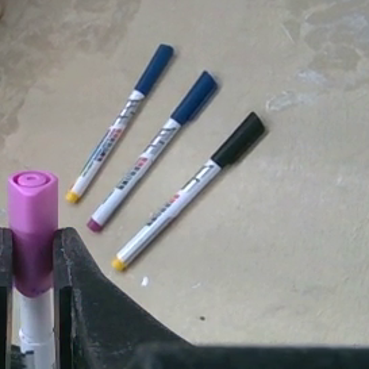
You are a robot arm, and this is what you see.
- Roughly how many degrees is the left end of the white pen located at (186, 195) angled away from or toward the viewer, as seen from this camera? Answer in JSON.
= {"direction": "away", "degrees": 2}
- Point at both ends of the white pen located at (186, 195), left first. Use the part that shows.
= (113, 267) and (262, 119)
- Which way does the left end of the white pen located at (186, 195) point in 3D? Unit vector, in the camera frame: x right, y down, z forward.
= [-0.70, 0.72, 0.03]
